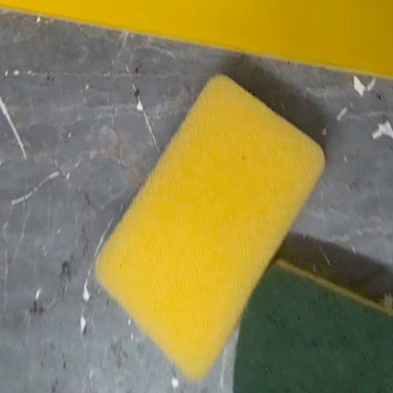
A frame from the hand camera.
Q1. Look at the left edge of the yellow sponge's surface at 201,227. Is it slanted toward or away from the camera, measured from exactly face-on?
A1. away

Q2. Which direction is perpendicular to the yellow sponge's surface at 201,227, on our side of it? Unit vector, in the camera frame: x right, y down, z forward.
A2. [-0.23, 0.02, -0.97]

